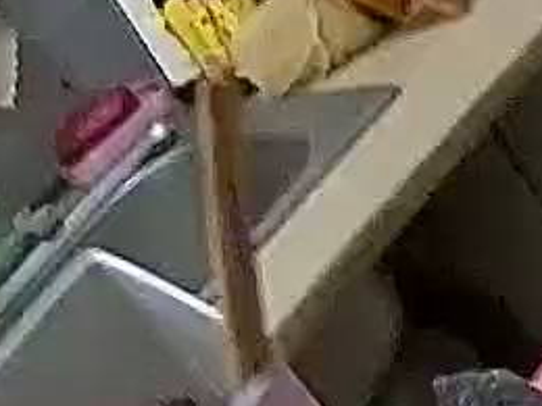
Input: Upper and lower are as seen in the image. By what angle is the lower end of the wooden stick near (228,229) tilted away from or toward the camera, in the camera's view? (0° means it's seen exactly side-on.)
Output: away from the camera by 17 degrees
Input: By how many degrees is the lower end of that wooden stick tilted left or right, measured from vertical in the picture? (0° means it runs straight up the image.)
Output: right by 8 degrees
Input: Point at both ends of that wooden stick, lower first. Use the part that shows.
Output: (253,380) and (211,77)
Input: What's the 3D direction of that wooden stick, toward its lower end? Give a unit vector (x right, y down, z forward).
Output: (0.11, 0.96, 0.27)
